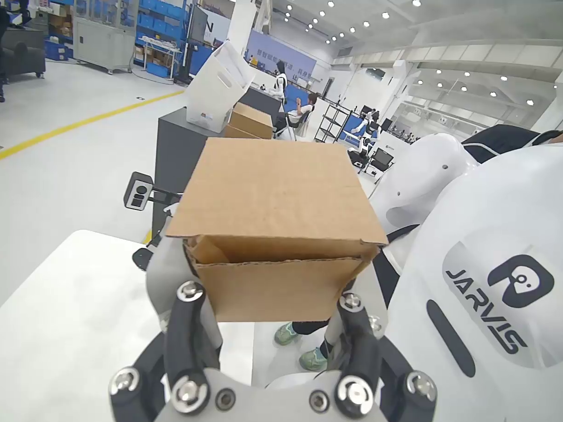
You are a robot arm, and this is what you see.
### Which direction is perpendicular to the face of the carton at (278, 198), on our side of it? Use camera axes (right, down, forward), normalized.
x=0.09, y=-0.72, z=-0.69

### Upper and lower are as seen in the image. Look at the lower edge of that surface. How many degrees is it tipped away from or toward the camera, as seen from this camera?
toward by 49 deg

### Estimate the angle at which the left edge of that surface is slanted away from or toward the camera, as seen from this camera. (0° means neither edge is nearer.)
toward by 7 deg

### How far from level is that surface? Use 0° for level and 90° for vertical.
20 deg

